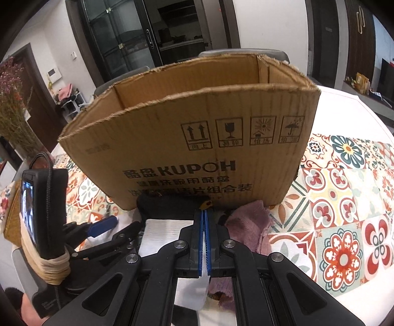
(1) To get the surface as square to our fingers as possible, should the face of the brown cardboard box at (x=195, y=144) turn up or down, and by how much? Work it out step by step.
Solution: Normal (right, down, forward): [-0.06, 0.75, -0.66]
Fingers: [0.04, -0.19, 0.98]
Result: turn it up by 37°
